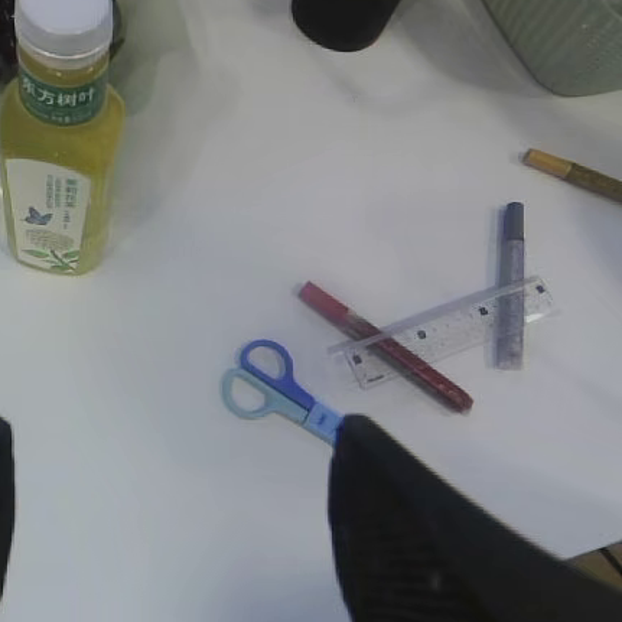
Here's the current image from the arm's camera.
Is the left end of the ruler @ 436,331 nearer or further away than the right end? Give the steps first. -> Ends: left 336,372; right 546,285
Axis, right to left (right, down, forward): x=-0.84, y=0.34, z=-0.42
Result: Nearer
